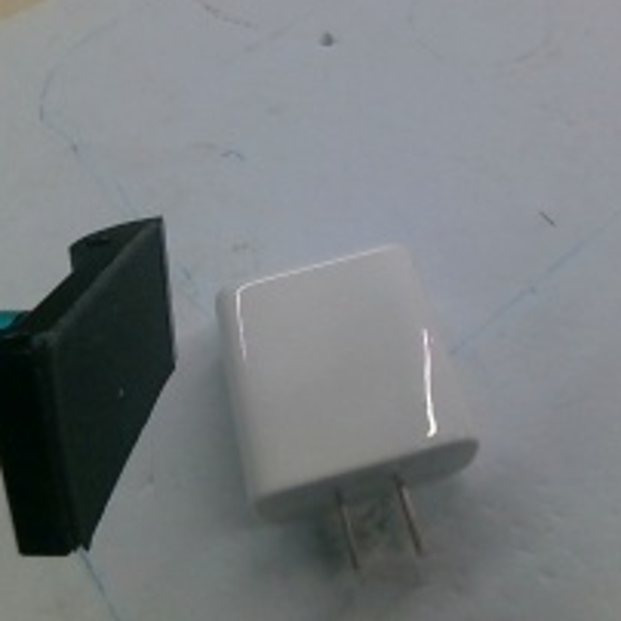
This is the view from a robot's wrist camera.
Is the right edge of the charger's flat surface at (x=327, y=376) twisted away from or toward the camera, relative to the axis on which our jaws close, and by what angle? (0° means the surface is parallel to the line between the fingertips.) Toward by 5°
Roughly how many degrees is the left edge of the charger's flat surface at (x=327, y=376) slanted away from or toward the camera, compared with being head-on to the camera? Away by 7°
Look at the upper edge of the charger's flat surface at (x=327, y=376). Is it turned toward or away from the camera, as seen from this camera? Away
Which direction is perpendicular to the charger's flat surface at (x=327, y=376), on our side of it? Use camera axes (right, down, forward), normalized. [-0.14, -0.42, -0.90]
